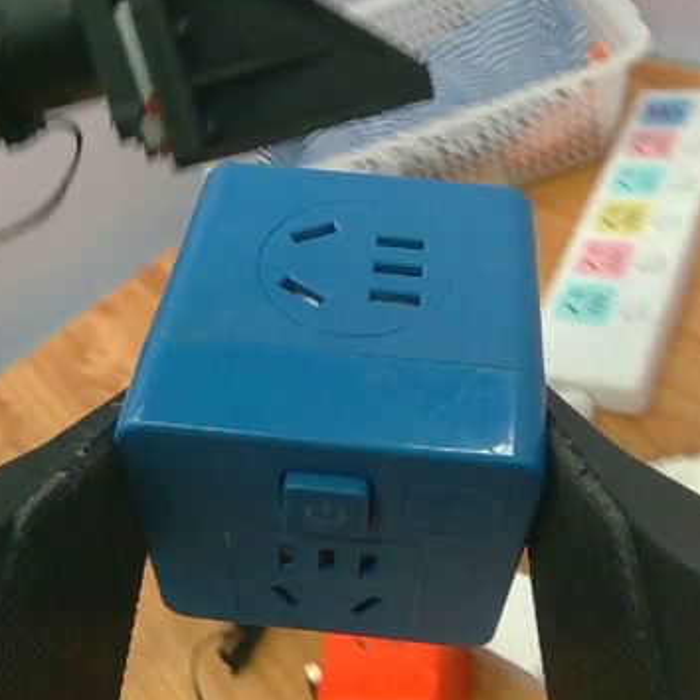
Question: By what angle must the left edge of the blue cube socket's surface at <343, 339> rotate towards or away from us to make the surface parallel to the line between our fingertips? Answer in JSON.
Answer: {"turn": "away", "degrees": 3}

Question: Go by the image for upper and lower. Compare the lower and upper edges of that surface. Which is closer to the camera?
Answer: The lower edge

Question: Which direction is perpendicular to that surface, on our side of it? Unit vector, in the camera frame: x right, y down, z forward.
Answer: (0.03, -0.61, -0.79)

